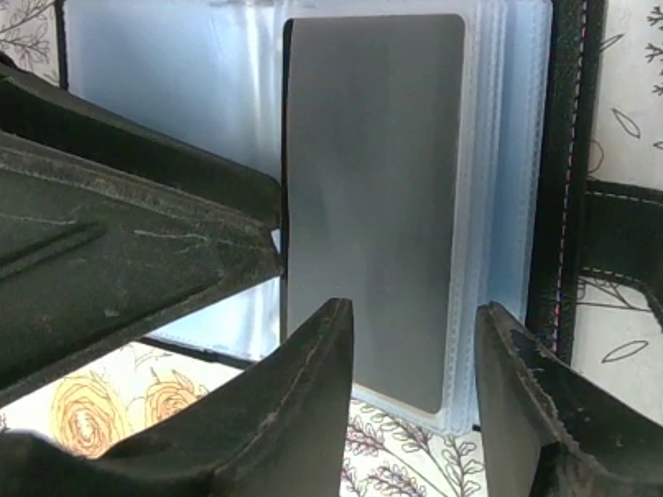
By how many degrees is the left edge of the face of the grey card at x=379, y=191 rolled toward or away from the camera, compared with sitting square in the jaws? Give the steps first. Normal (right, down, forward): (-0.70, 0.15, -0.70)
Line between the fingertips: (0.99, 0.00, -0.13)
Result: 37 deg away.
